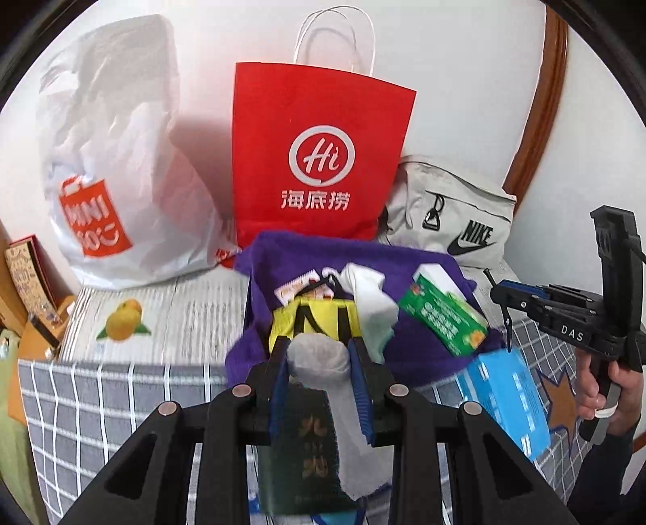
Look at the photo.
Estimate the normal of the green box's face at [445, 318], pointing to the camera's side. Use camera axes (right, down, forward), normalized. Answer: x=-0.65, y=-0.17, z=-0.74
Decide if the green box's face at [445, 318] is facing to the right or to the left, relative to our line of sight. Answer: to the left
